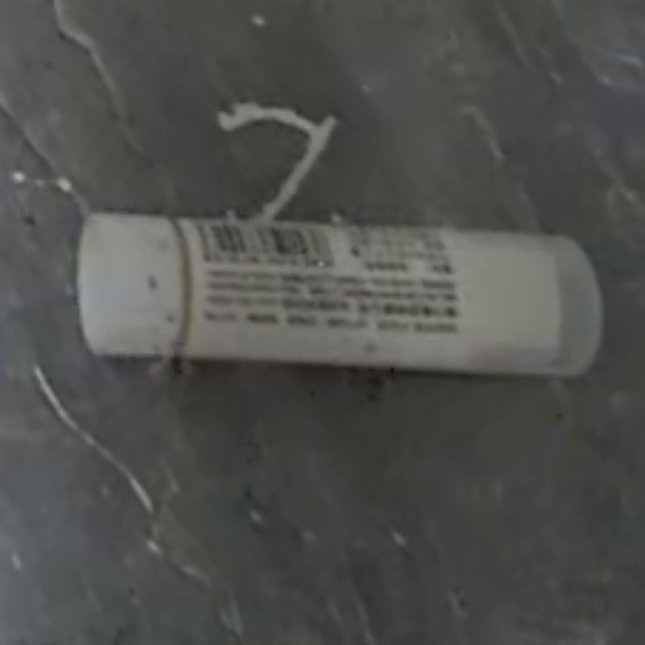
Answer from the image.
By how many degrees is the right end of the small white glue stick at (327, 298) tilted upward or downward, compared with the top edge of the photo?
4° downward

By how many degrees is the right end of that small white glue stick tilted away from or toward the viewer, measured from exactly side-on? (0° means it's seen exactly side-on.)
20° away from the viewer

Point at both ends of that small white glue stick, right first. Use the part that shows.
(600, 317) and (74, 282)

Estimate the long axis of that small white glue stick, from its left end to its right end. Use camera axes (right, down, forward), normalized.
(0.94, 0.02, 0.34)

